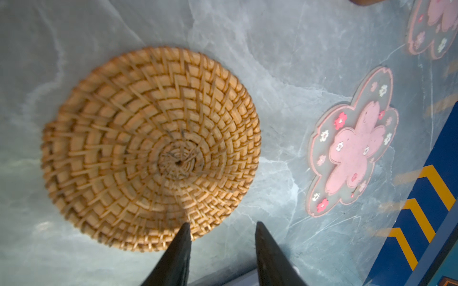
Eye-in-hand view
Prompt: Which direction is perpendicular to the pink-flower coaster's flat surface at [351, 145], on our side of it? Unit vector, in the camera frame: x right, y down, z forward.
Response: [0.44, 0.33, -0.83]

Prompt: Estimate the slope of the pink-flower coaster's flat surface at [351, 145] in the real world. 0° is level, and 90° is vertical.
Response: 0°

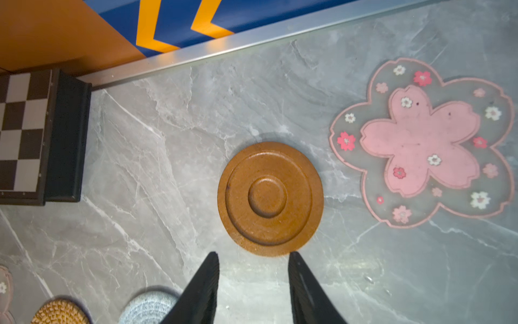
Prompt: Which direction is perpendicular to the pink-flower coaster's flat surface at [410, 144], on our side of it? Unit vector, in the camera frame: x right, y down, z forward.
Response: [-0.16, -0.09, -0.98]

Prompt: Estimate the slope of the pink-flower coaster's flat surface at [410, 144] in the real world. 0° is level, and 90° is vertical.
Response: 1°

